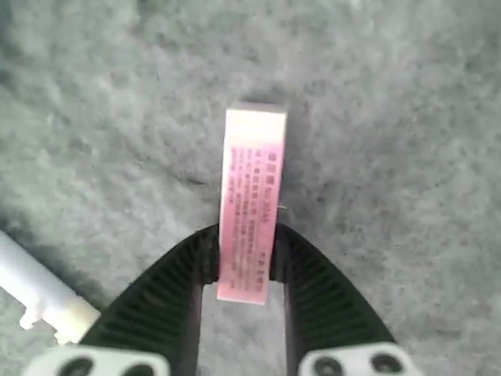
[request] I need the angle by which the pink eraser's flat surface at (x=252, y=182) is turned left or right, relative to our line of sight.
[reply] 7° left
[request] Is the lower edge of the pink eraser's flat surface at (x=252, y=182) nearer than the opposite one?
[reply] no
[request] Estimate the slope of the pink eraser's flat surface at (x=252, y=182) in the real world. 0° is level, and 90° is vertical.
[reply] 4°
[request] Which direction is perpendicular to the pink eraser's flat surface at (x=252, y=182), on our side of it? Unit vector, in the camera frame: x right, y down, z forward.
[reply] (-0.11, 0.43, -0.90)
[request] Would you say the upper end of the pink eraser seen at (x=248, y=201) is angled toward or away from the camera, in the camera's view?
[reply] toward the camera
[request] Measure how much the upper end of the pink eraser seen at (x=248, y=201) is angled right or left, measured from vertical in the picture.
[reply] 4° right
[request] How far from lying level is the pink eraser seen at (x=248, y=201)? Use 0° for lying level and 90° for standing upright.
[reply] 3°
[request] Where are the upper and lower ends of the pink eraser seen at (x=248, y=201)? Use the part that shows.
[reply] (x=256, y=103) and (x=240, y=302)
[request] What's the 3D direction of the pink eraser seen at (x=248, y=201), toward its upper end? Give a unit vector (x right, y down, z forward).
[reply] (0.07, -0.90, -0.43)
